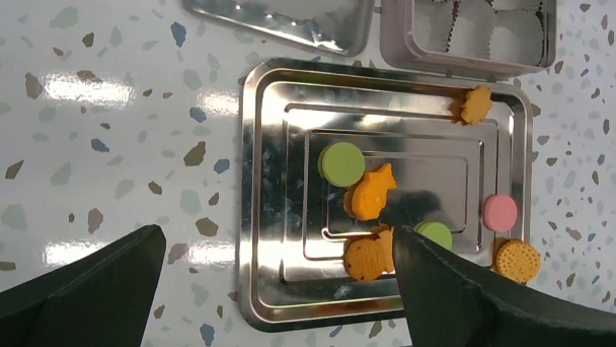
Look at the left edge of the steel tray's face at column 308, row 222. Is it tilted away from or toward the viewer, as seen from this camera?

toward

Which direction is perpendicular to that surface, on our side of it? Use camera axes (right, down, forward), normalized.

x=0.34, y=0.03, z=-0.94

